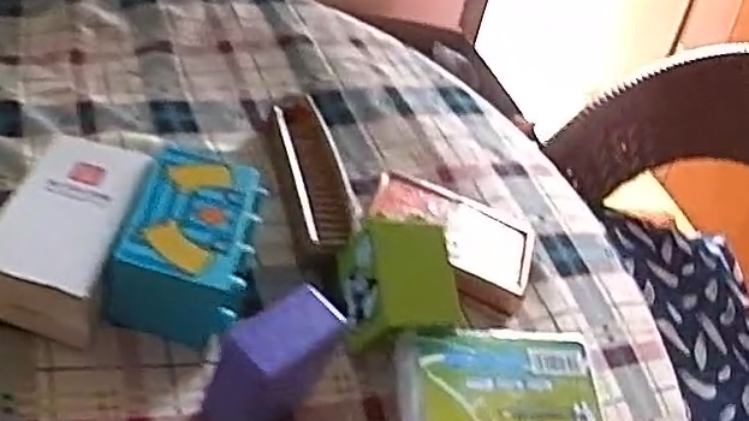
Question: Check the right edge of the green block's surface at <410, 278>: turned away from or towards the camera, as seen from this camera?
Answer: away from the camera

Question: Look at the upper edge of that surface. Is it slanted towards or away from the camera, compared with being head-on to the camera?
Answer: away from the camera

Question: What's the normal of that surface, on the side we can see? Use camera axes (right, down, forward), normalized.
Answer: [0.38, -0.49, -0.79]

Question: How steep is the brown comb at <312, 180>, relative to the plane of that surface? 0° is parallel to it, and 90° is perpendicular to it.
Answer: 16 degrees

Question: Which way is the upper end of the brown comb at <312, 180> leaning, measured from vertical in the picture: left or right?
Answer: left

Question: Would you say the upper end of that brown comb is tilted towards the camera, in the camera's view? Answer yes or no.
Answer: no

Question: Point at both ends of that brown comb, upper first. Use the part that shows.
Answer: <291, 99> and <330, 263>

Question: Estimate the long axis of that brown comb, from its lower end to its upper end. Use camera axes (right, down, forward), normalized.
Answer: [-0.21, -0.70, 0.68]

